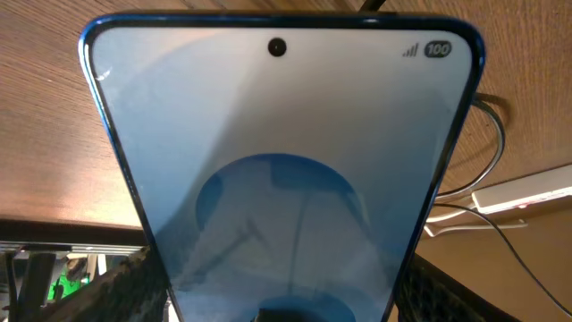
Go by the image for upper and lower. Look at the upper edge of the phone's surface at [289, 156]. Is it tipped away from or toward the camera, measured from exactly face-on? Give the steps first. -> Normal (right, down, forward): [-0.06, 0.51, -0.86]
Result: toward the camera
